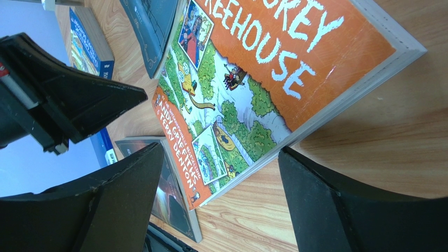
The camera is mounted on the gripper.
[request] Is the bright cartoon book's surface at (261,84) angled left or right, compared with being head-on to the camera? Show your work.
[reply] Normal (right, down, forward): (-0.75, 0.20, -0.63)
Result: left
